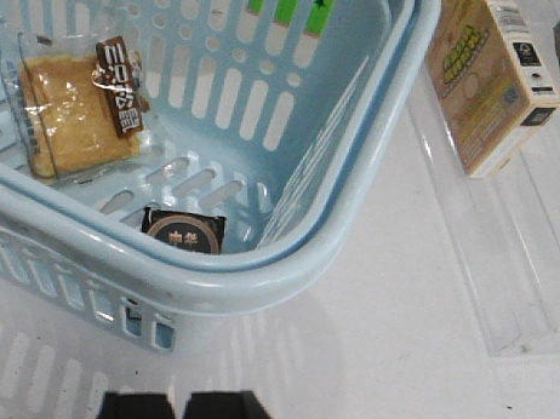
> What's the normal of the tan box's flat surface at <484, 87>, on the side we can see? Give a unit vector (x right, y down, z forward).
[-0.95, 0.03, -0.31]
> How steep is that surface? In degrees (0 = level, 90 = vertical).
89 deg
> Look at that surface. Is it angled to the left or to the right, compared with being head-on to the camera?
left
